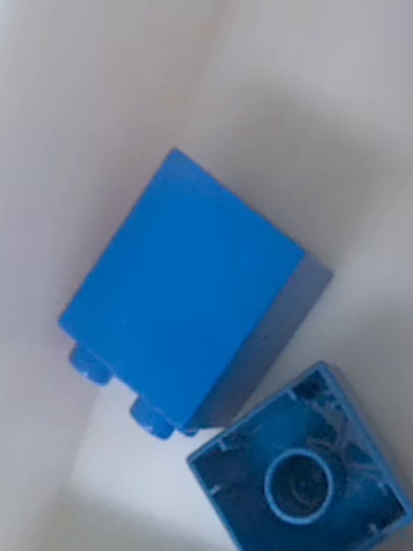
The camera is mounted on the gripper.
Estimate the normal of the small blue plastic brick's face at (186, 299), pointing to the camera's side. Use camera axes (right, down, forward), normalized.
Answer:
[-0.28, -0.11, -0.95]
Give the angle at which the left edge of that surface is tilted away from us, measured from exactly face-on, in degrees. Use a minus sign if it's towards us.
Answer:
18
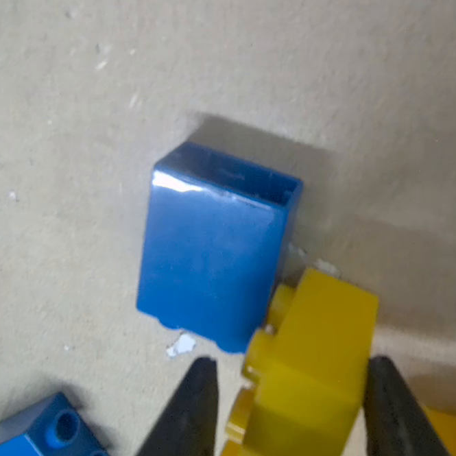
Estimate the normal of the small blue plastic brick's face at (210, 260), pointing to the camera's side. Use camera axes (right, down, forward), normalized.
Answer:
[-0.33, 0.46, -0.83]
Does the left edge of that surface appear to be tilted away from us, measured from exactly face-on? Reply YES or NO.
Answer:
YES
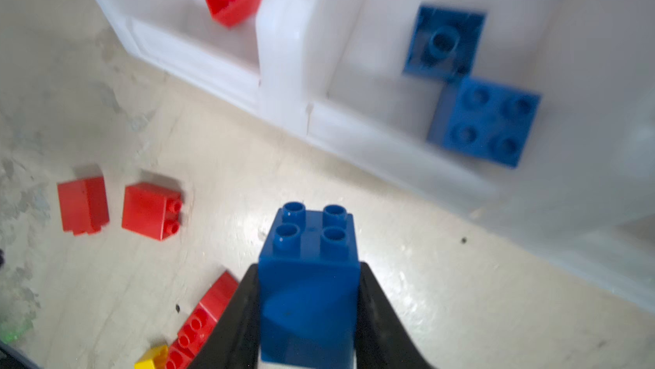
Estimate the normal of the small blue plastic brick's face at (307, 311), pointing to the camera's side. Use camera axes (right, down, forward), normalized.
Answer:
[0.01, 0.30, -0.95]
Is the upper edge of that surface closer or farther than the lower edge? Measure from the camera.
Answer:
closer
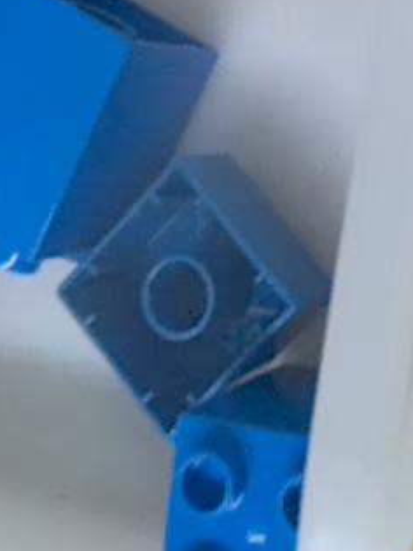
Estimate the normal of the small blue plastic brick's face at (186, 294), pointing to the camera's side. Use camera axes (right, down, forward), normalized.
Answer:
[-0.33, 0.11, -0.94]
